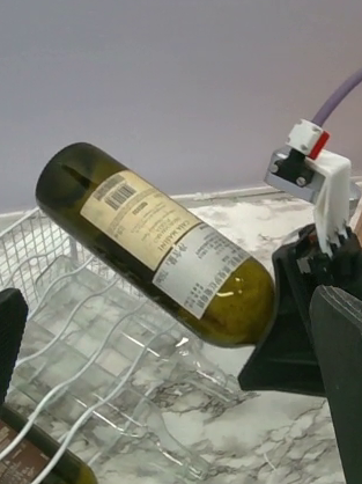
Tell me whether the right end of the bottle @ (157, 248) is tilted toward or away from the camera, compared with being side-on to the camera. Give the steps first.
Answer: Ends: right (266, 331); left (46, 164)
Axis, left to right (right, down, forward): [0.77, 0.57, -0.30]
Result: toward
